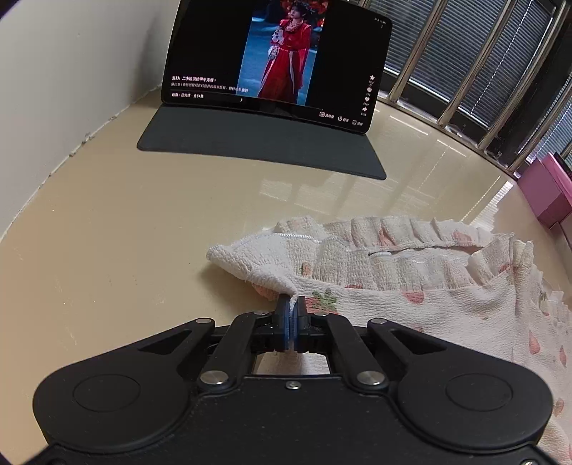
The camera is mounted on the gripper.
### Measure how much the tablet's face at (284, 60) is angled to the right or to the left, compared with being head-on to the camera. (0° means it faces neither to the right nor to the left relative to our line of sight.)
Right by 8 degrees

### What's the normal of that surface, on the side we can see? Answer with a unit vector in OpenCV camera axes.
x=0.15, y=0.51, z=-0.85

